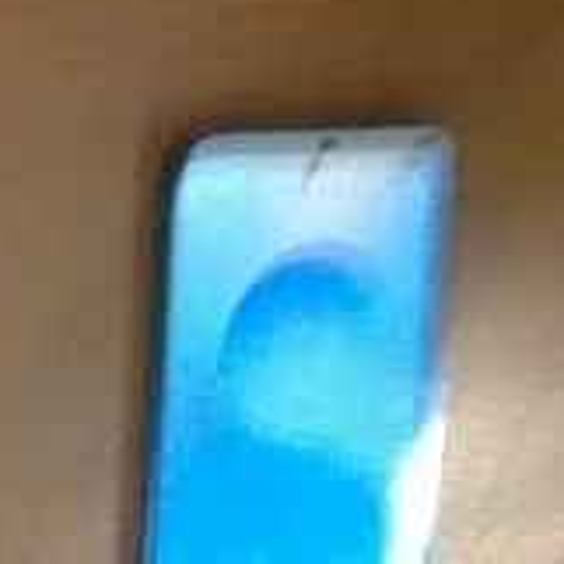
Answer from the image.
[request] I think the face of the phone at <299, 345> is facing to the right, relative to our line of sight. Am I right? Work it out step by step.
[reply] Normal (right, down, forward): [0.49, 0.34, -0.80]
Result: yes
